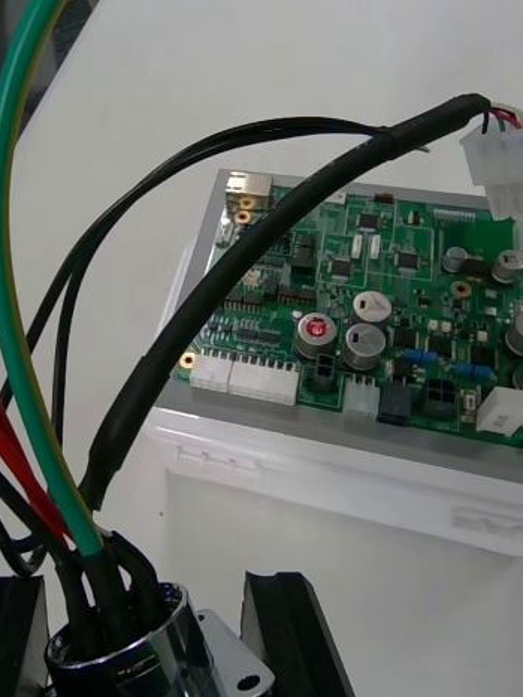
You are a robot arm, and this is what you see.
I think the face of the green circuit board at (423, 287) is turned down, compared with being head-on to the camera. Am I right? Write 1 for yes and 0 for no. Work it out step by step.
Normal (right, down, forward): [0.00, -0.53, -0.85]
Result: 0

